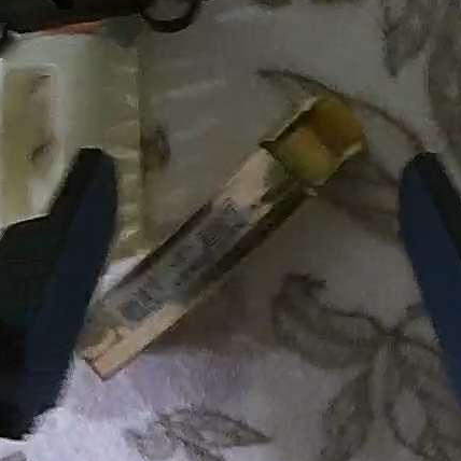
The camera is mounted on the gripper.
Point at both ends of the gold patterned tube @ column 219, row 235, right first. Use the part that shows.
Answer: column 351, row 104 and column 82, row 359
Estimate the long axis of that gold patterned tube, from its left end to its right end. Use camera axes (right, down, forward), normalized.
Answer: [0.70, -0.69, -0.19]
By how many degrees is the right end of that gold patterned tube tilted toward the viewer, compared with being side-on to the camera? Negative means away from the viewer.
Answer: 13
